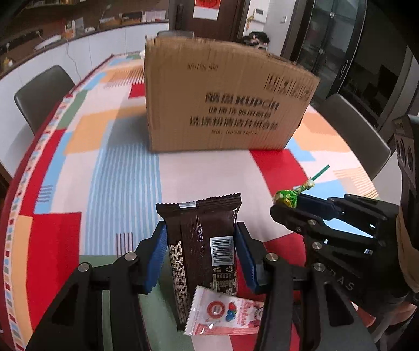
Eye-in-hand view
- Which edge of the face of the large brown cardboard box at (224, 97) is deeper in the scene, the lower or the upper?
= lower
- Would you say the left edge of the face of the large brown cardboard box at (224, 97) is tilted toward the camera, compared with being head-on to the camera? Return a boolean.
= true
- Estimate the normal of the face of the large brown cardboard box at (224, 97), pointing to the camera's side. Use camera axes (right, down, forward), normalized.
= (0.20, 0.79, -0.58)
